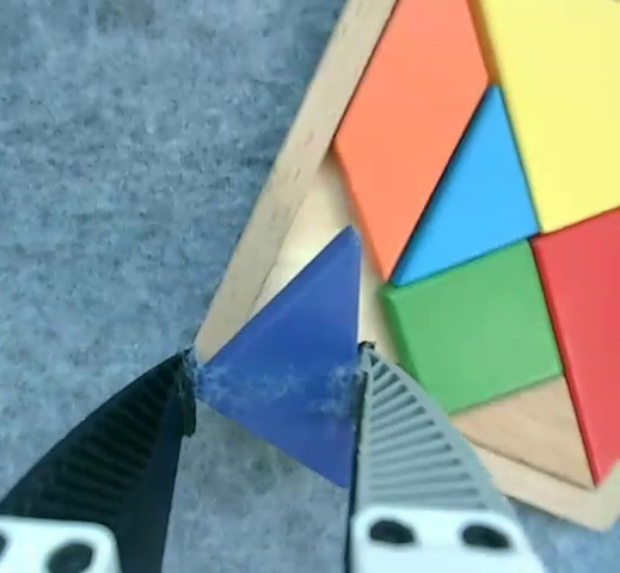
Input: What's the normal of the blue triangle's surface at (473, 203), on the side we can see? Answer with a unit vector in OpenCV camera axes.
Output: [0.09, 0.19, -0.98]
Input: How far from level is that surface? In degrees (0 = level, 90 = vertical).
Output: 2°
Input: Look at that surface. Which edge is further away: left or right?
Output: Right
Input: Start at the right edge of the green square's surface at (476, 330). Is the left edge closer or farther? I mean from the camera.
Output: Closer
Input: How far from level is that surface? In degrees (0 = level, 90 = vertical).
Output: 1°
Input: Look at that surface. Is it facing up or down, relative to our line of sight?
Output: Down
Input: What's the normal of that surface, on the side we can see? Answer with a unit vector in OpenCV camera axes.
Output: [0.13, 0.20, -0.97]
